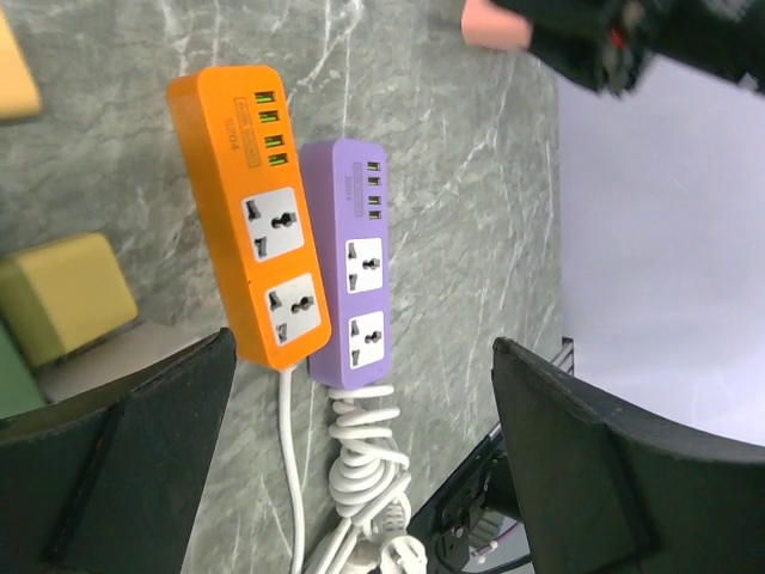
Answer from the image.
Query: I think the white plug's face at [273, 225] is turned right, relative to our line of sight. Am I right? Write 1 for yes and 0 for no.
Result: 1
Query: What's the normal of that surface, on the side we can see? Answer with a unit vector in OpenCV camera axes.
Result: (0.75, 0.10, -0.65)
